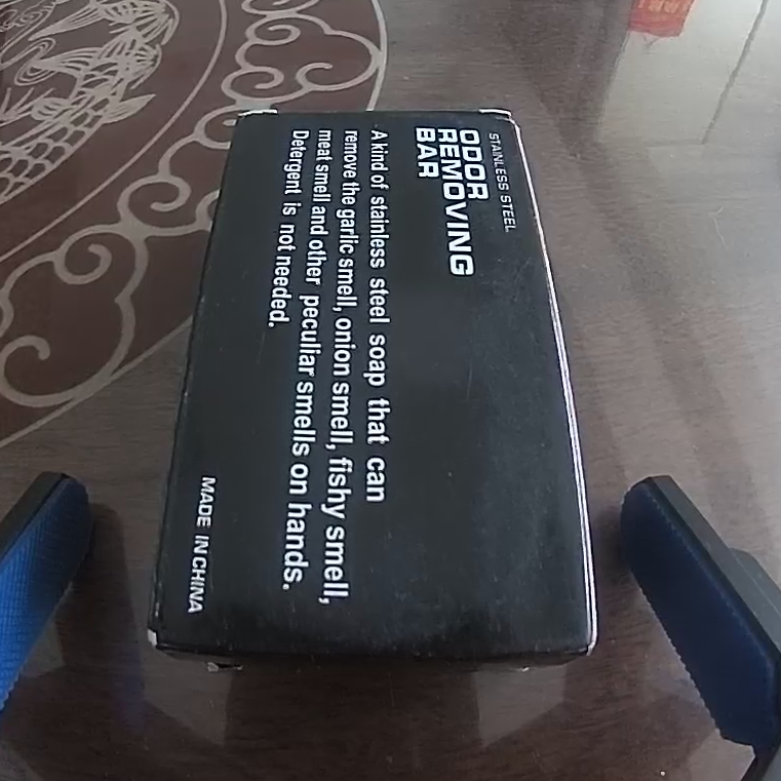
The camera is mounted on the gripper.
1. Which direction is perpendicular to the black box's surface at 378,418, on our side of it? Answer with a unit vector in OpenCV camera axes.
x=0.05, y=-0.45, z=-0.89
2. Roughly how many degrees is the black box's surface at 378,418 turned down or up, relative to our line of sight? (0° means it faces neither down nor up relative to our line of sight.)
24° up.
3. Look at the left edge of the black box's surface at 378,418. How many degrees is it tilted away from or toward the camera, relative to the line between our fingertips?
0°.
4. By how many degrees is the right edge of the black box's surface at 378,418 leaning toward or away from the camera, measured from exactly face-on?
2° away.
